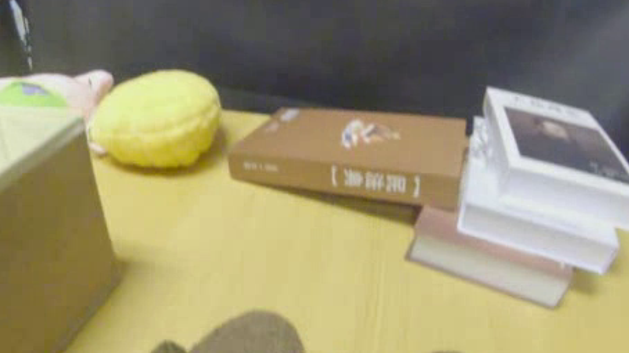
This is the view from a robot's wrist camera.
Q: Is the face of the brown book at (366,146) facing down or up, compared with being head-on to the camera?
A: up
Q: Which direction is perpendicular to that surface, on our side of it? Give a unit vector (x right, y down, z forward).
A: (-0.06, -0.88, -0.47)
